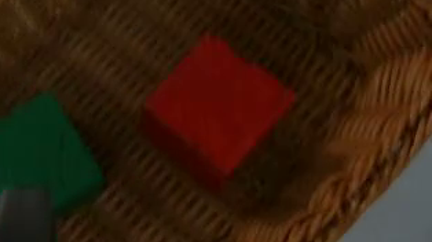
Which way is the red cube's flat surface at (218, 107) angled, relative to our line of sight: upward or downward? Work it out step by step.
Normal (right, down, forward): [0.10, -0.26, -0.96]
Result: Upward.
